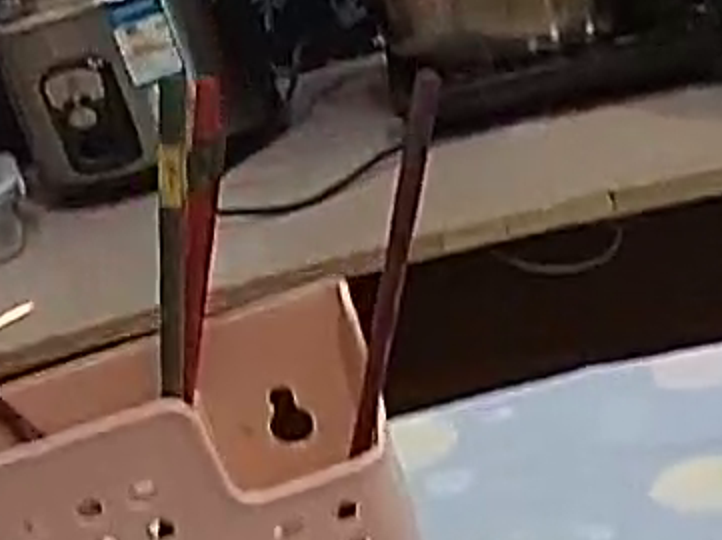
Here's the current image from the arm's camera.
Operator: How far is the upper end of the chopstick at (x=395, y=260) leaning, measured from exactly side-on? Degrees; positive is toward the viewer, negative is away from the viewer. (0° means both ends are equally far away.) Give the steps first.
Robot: Ends: upper (x=428, y=68); lower (x=359, y=451)
Axis, lower to upper (right, down, forward): [0.18, -0.98, -0.04]
Result: 2
